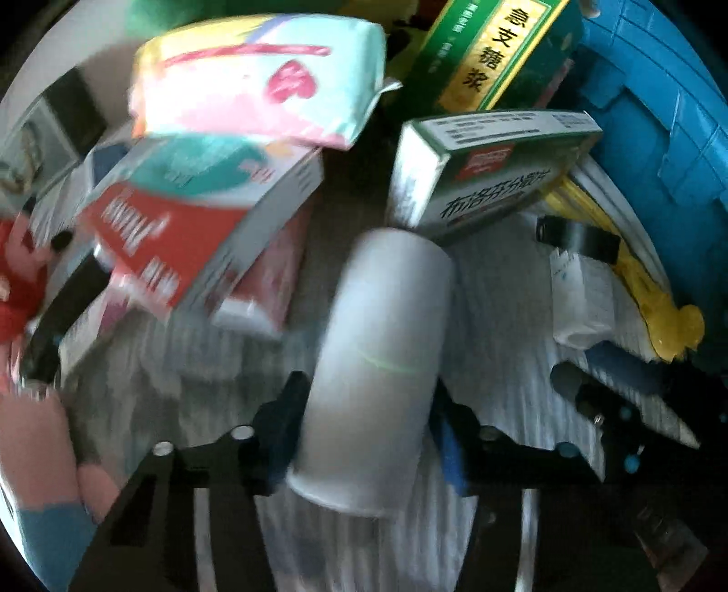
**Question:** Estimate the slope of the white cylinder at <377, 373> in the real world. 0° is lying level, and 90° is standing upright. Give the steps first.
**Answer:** Ends: upper <407, 232>; lower <342, 511>
Axis, lower to upper (right, down, forward): (0.23, -0.87, 0.44)
Up: (0.02, -0.40, -0.92)
Result: 3 deg

